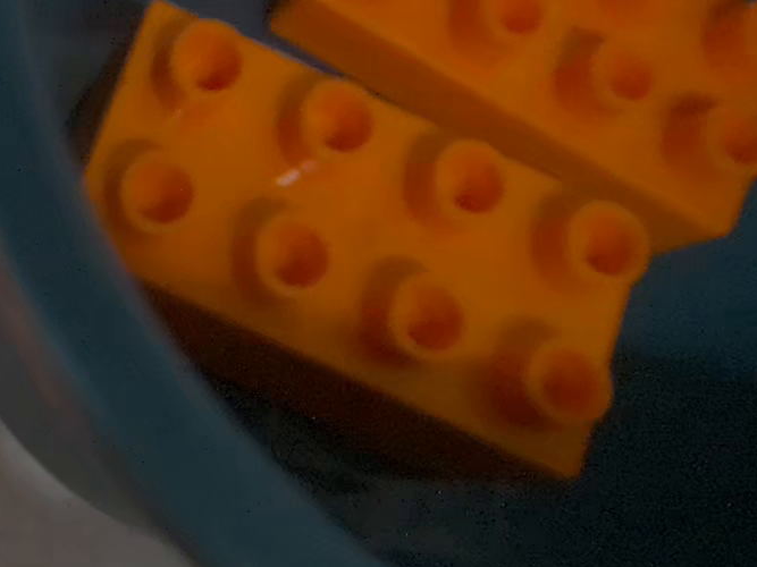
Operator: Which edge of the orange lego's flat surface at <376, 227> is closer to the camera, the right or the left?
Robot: The left edge
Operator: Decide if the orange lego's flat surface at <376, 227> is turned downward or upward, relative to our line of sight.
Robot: Upward
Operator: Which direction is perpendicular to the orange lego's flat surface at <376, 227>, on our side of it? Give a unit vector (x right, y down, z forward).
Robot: [0.57, -0.17, -0.81]
